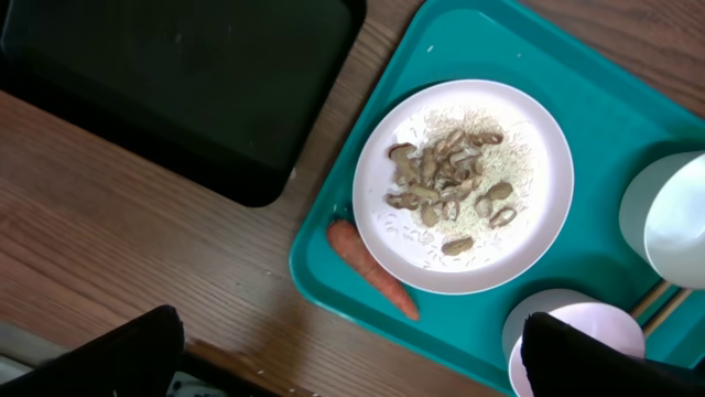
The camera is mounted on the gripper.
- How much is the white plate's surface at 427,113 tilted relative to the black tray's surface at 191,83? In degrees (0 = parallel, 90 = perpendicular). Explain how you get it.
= Normal (right, down, forward): [-0.02, 0.28, -0.96]
Other normal: [-0.01, 0.24, -0.97]
Result: 2°
